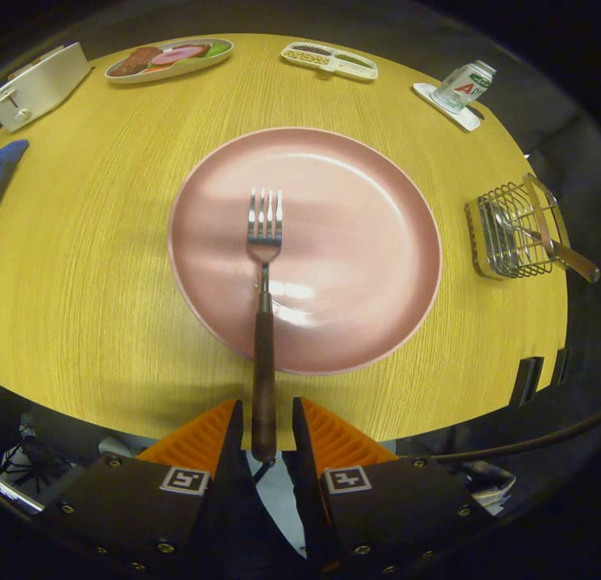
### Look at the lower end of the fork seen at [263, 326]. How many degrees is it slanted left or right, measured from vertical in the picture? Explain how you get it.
Ends: lower [264, 463]; upper [265, 188]
Result: 0 deg

